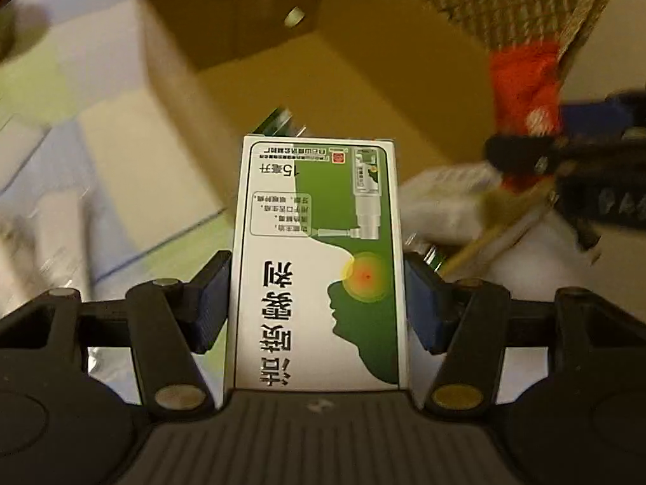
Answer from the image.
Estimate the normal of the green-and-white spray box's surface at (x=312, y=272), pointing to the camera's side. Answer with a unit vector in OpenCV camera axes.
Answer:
[0.04, -0.40, -0.92]
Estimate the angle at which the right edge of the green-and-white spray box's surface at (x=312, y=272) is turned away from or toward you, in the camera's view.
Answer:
1 degree away
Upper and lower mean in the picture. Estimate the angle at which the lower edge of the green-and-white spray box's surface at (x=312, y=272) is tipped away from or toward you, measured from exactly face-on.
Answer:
20 degrees toward
